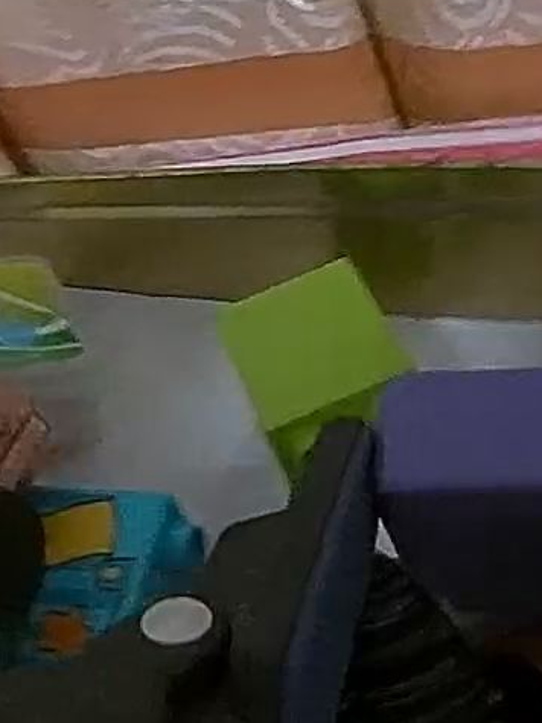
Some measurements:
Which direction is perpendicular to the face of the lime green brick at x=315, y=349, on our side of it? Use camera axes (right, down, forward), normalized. (-0.30, -0.65, -0.70)
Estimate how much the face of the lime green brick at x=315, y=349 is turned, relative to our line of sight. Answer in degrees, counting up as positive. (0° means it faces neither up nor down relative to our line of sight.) 43
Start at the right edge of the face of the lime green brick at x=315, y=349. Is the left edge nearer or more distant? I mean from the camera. More distant
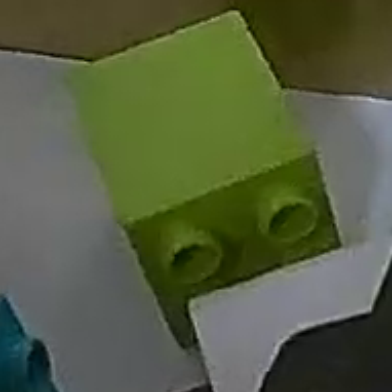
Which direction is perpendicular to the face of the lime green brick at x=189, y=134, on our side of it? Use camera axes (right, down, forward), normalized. (-0.26, -0.64, -0.73)
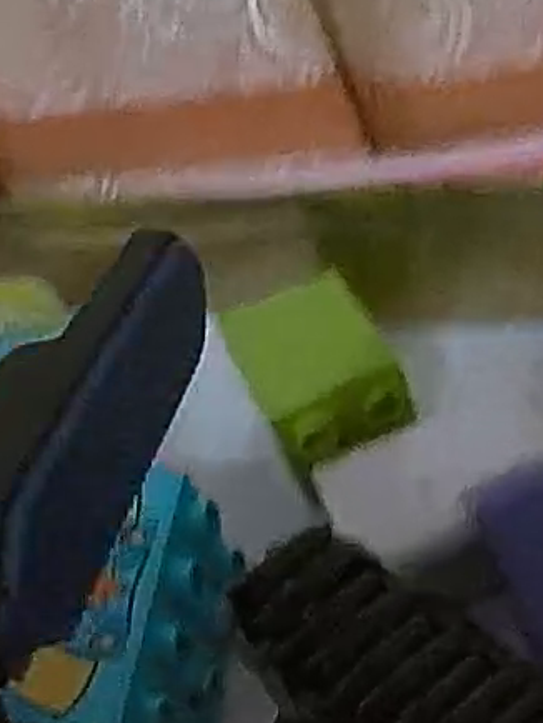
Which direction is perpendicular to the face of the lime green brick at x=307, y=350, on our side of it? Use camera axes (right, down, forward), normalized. (-0.30, -0.68, -0.67)
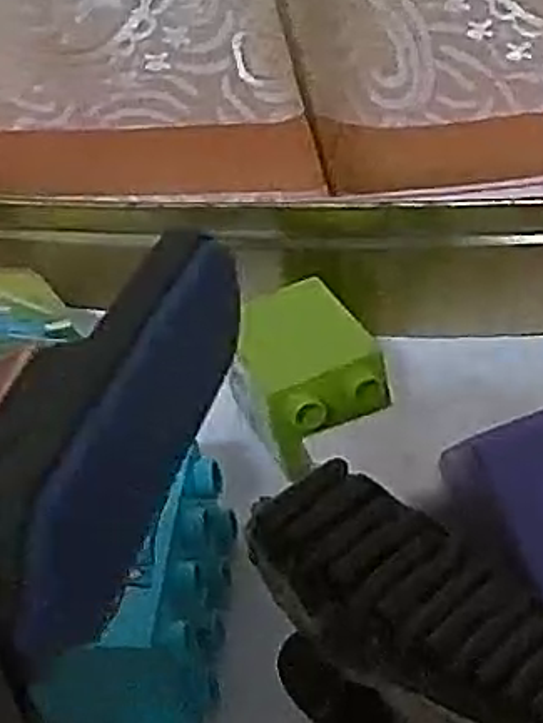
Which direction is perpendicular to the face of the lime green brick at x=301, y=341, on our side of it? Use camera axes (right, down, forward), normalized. (-0.19, -0.75, -0.63)
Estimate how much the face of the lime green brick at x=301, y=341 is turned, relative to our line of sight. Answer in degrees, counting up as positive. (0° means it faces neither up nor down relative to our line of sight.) 51
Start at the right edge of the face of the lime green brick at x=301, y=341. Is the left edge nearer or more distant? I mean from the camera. More distant
